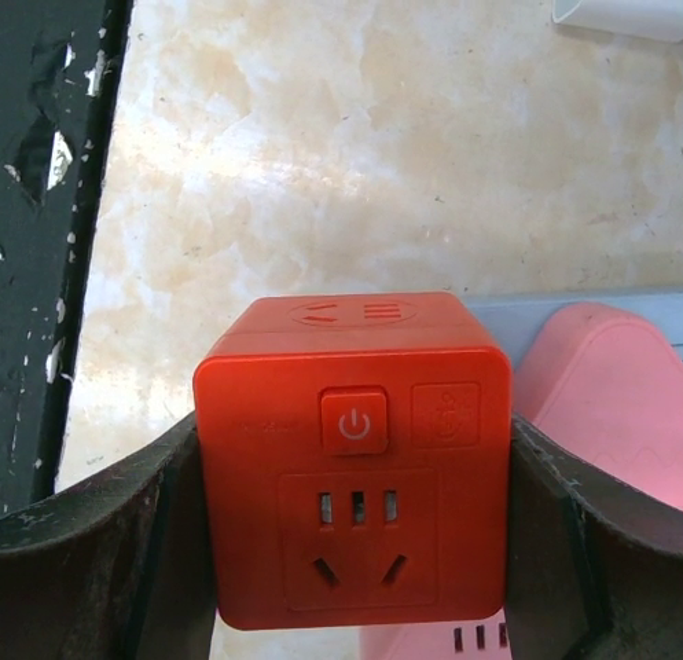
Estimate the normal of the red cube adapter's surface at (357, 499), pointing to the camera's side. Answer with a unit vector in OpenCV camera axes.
(-0.04, 0.22, -0.98)
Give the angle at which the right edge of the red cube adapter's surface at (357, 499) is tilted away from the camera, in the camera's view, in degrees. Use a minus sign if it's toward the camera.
0
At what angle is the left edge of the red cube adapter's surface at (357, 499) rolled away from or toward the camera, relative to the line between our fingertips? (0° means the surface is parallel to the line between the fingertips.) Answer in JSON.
{"direction": "toward", "degrees": 1}
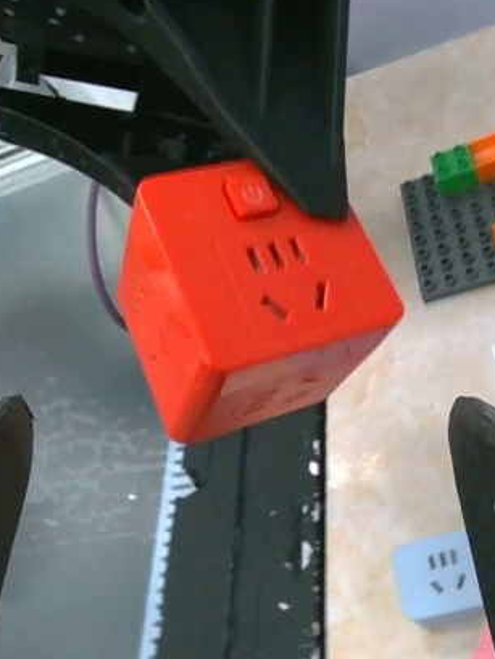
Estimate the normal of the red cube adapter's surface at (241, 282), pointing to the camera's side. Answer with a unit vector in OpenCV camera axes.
(0.25, -0.41, -0.87)
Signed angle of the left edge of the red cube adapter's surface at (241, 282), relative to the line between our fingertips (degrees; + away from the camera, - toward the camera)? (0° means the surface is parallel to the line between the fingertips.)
-15
